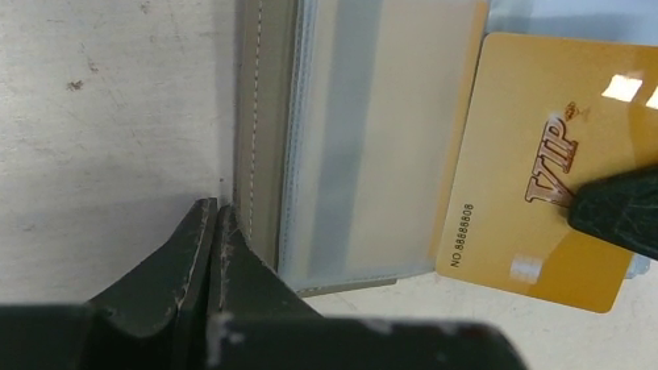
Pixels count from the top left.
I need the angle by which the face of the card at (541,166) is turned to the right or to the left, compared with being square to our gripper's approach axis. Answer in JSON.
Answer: {"direction": "left", "degrees": 18}
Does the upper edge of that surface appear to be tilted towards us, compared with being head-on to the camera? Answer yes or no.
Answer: yes
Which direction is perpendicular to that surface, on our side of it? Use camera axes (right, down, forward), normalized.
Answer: (-0.13, 0.39, -0.91)
